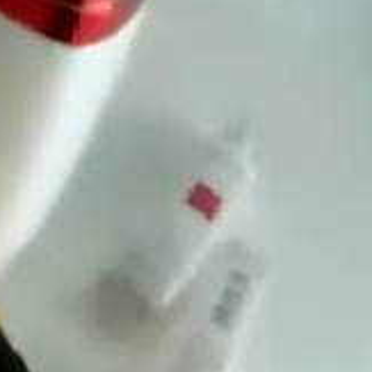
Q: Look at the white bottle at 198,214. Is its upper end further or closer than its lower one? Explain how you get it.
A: Ends: upper 252,128; lower 136,294
Axis, lower to upper (right, down, forward): [0.44, -0.54, 0.72]
Result: Further.
